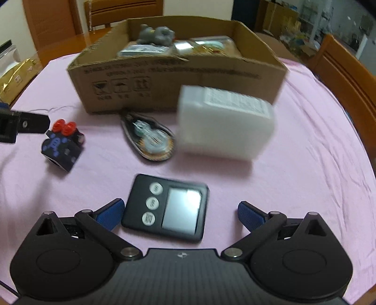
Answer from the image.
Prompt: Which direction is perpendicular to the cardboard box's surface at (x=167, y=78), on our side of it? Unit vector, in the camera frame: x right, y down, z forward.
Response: x=0.01, y=0.83, z=-0.56

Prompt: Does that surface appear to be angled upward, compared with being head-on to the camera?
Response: No.

